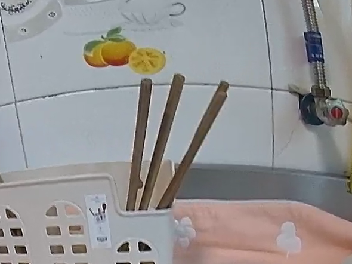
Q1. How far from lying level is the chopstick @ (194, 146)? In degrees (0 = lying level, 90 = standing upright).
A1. 57 degrees.

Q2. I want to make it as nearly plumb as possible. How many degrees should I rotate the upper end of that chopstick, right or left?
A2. Turn it 26 degrees left.

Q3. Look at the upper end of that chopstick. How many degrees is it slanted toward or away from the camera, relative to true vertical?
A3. 23 degrees toward.

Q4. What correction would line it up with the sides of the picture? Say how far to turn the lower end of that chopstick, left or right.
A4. Turn it 27 degrees right.

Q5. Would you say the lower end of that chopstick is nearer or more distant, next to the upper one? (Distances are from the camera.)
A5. More distant.

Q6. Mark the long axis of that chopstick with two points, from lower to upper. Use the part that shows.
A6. (161, 211) and (226, 82)

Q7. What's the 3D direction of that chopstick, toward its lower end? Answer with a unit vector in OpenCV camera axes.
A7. (-0.37, 0.81, 0.45)

